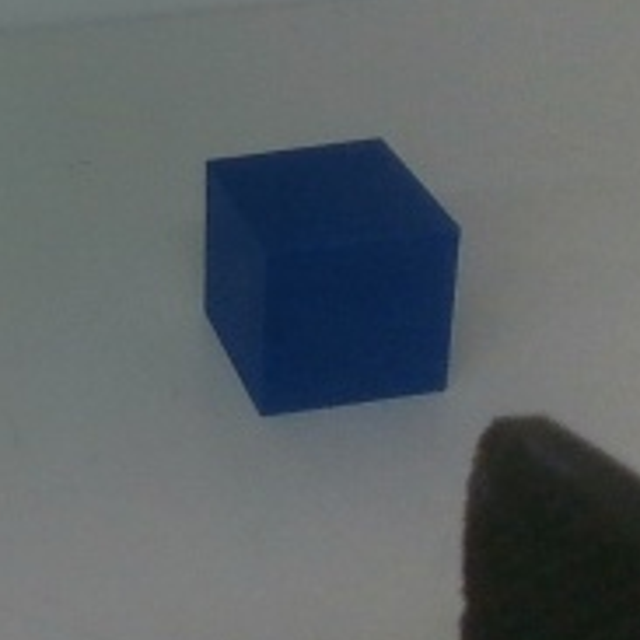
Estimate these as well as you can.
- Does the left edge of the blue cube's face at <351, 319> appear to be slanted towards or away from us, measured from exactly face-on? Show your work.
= Normal (right, down, forward): (0.31, 0.59, -0.75)
Result: towards
